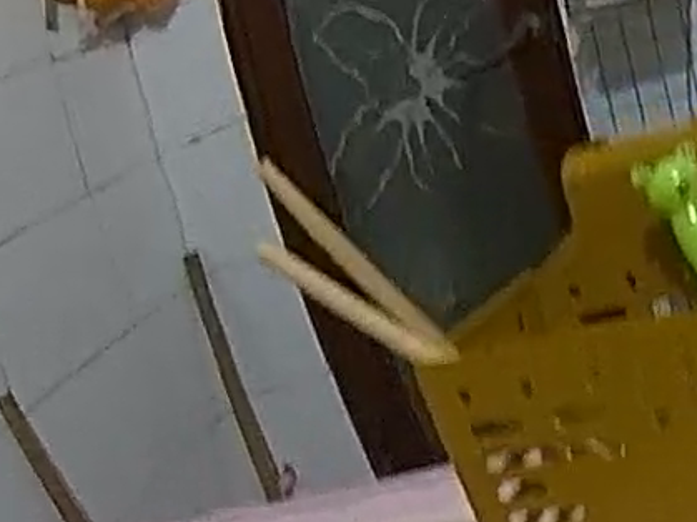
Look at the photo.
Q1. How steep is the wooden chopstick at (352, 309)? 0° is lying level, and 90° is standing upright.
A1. 55 degrees

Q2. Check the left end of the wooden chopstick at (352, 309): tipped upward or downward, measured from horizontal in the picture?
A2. upward

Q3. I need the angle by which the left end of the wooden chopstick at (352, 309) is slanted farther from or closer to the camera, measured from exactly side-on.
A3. 5 degrees closer to the camera

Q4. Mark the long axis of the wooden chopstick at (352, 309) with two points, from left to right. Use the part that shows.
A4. (257, 247) and (450, 370)

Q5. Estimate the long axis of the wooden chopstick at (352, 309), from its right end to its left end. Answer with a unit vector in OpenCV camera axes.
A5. x=-0.85, y=-0.53, z=-0.07

